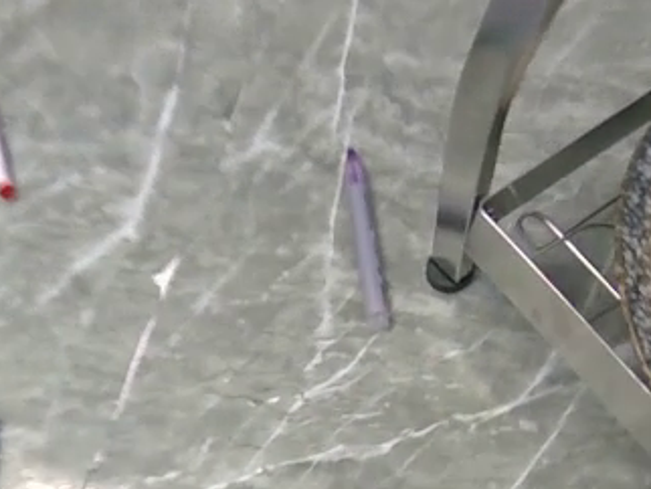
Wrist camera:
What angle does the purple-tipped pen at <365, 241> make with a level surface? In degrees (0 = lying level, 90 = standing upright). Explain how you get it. Ends: upper <350, 148>; lower <380, 329>
Axis, lower to upper (right, down, forward): x=-0.14, y=-0.83, z=0.53
Up: x=-0.07, y=-0.51, z=-0.86
Result: 1°
